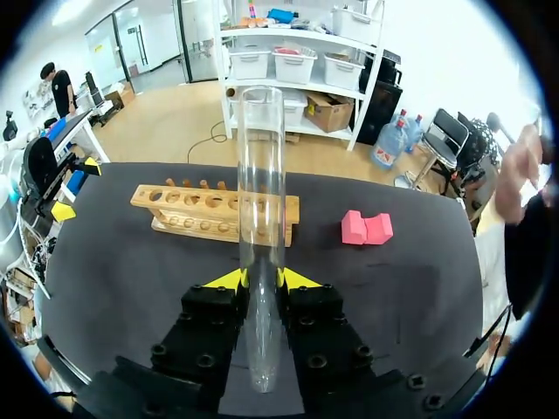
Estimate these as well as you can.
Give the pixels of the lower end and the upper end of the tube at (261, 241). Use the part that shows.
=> (265, 392) and (261, 86)
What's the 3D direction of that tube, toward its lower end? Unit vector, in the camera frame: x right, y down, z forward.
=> [0.01, 1.00, -0.02]
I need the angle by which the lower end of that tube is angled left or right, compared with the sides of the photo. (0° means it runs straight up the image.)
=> 1° right
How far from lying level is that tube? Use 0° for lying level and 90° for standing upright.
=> 31°
